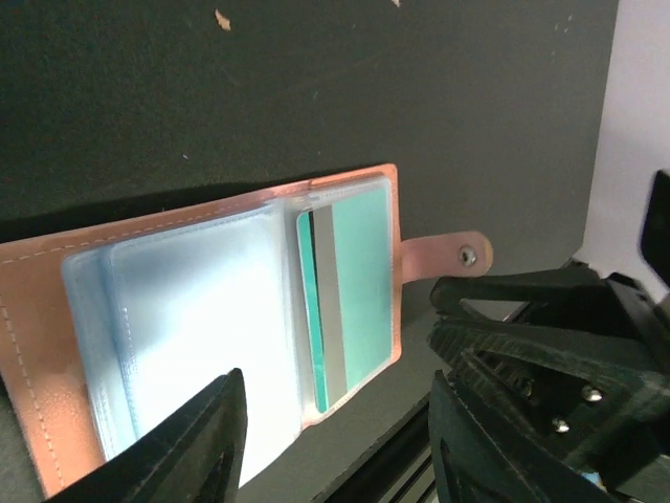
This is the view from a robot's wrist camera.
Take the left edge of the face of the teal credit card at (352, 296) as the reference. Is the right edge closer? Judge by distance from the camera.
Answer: no
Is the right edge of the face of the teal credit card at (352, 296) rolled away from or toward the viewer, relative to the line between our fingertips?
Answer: away from the viewer
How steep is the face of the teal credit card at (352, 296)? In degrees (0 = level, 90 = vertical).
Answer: 1°
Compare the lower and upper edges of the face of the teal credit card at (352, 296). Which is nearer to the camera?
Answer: the upper edge
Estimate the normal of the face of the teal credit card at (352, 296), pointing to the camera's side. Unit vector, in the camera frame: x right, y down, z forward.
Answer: [0.75, 0.16, -0.65]
